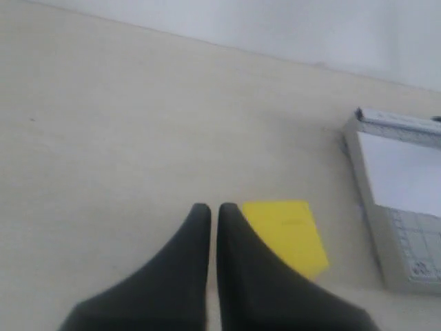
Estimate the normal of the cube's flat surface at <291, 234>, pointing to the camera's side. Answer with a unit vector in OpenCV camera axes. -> (0.17, -0.59, -0.79)
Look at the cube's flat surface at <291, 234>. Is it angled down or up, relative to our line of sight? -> Up
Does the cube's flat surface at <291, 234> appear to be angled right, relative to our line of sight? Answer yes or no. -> Yes
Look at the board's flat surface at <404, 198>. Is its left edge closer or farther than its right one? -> Closer
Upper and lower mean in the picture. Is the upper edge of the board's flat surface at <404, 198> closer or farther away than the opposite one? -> Farther away
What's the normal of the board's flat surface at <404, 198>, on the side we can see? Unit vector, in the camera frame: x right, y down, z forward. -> (0.18, -0.61, -0.77)
